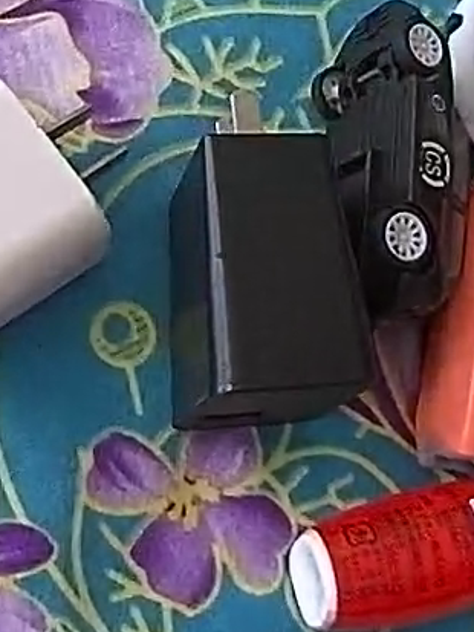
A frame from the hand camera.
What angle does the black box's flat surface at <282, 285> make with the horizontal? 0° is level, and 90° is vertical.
7 degrees
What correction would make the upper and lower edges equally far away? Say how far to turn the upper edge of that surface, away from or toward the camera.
turn it toward the camera by 22 degrees
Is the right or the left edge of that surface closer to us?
left
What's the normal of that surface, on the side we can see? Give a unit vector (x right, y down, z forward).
x=0.23, y=-0.33, z=-0.92
